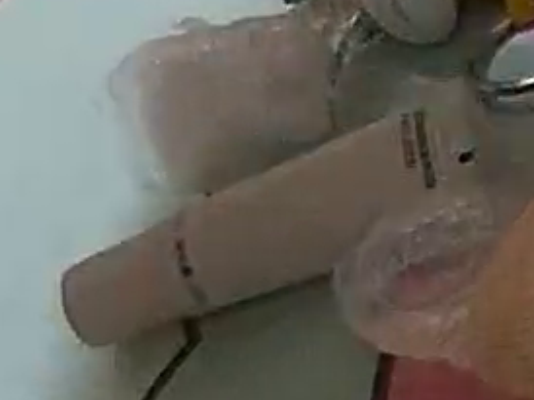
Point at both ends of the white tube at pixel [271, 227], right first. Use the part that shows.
[480, 136] and [67, 324]

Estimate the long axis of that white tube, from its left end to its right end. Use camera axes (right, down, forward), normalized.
(0.86, -0.37, -0.34)

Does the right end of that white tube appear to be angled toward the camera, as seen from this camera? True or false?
True

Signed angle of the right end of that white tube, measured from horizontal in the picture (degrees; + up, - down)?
24

